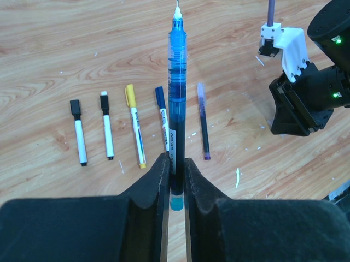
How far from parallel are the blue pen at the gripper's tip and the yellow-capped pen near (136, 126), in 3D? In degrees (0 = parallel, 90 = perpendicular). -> 37°
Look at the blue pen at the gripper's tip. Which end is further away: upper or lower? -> the lower end
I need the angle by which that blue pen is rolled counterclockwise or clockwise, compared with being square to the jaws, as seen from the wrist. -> 0°
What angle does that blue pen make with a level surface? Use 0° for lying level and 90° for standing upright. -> 36°
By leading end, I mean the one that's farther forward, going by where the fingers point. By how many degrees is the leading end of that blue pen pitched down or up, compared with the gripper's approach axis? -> 62° up
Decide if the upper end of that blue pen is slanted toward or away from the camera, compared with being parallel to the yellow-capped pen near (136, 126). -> toward the camera
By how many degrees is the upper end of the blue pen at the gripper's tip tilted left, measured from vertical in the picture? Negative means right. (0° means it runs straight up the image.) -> -1
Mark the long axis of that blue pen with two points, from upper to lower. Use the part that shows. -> (178, 0) and (176, 210)
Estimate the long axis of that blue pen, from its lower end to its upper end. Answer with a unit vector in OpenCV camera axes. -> x=0.01, y=-0.93, z=-0.36
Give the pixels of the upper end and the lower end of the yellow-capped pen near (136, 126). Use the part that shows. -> (128, 84) and (144, 168)
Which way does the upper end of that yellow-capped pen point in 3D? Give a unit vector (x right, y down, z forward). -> x=-0.23, y=-0.95, z=0.22
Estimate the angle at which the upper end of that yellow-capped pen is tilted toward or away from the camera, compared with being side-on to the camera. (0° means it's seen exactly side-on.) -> 17° away from the camera
